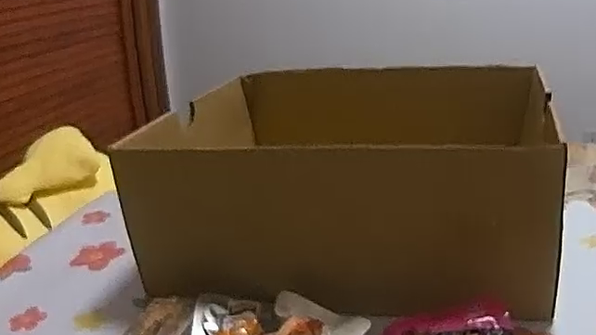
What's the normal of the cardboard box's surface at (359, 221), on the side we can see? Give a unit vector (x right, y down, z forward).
(-0.31, 0.39, -0.86)
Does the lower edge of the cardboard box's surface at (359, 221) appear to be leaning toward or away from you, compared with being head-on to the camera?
Away.
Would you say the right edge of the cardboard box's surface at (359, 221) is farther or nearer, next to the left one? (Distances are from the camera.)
Nearer.
